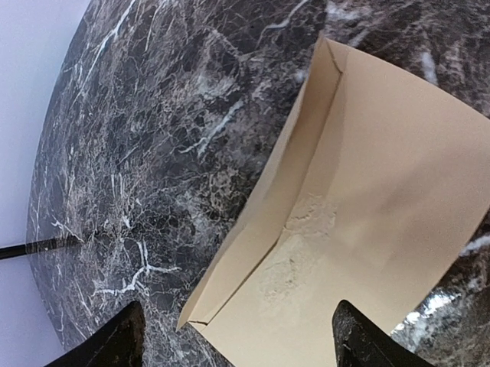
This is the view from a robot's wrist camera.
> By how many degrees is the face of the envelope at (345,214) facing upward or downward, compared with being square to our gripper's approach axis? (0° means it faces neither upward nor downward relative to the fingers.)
Up by 21 degrees.
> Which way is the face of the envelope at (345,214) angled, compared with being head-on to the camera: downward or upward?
Down.
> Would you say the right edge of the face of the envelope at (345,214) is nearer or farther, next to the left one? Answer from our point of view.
Nearer.
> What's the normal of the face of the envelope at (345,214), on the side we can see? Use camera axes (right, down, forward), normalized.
x=-0.53, y=0.07, z=-0.85
